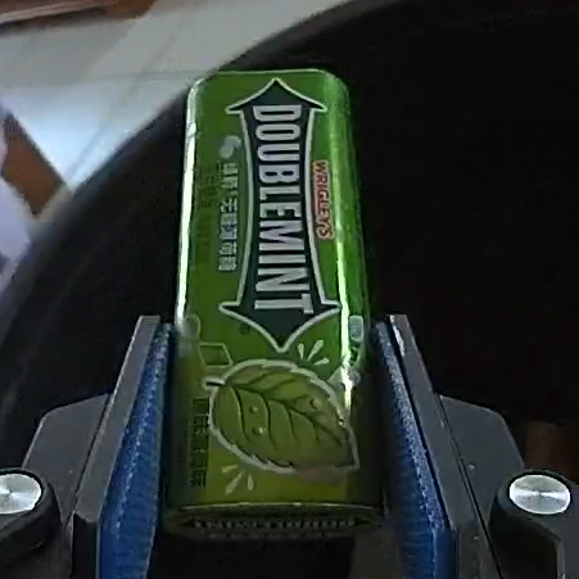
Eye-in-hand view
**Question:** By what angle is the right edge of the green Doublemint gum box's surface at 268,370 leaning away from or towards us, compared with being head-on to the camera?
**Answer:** 5 degrees towards us

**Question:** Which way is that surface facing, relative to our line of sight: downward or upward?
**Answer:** Upward

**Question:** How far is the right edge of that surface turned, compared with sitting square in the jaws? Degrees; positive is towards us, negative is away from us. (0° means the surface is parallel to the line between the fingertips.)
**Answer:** 6

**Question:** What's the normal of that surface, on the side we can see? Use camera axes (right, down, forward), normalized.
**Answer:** (-0.06, -0.35, -0.93)

